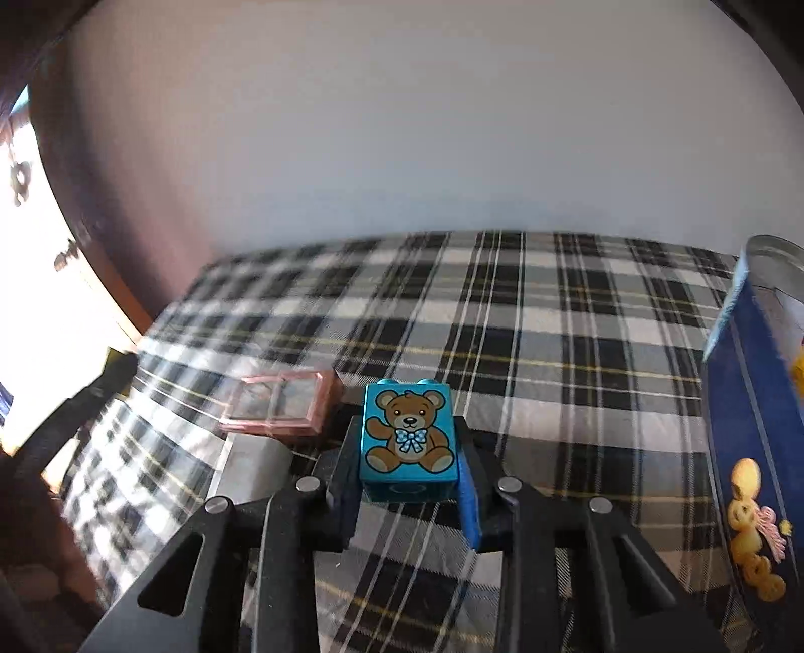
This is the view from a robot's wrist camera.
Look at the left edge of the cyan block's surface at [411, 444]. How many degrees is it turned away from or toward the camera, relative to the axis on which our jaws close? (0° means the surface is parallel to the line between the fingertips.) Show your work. Normal (right, down, forward): (-0.01, -0.68, -0.74)
Line between the fingertips: (1.00, 0.00, -0.01)
Result: 1° away from the camera
